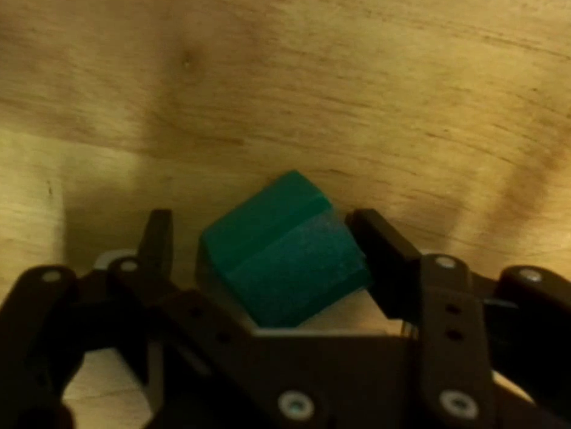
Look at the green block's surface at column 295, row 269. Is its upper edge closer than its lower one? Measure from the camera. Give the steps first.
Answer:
Normal (right, down, forward): [0.23, 0.10, -0.97]
Result: Yes
